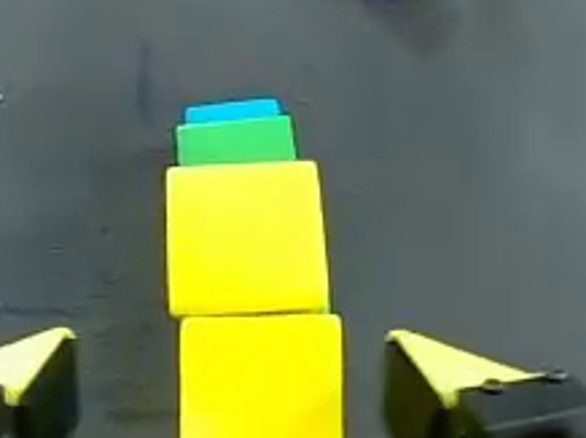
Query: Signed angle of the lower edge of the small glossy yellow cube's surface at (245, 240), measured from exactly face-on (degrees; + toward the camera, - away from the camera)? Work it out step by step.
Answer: Normal (right, down, forward): (0.11, -0.18, -0.98)
Result: 8
